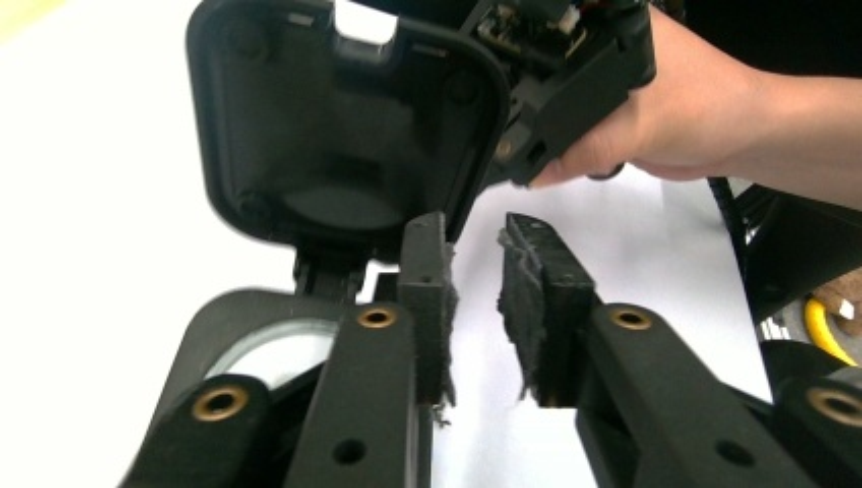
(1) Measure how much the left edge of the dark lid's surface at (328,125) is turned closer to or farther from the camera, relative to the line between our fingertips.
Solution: Closer to the camera by 1°
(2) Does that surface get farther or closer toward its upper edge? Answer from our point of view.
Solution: Closer
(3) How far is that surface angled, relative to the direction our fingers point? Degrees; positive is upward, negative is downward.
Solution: -24
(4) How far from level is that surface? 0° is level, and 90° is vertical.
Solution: 77°
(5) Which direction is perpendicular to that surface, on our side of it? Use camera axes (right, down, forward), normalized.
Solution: x=0.01, y=0.67, z=-0.74
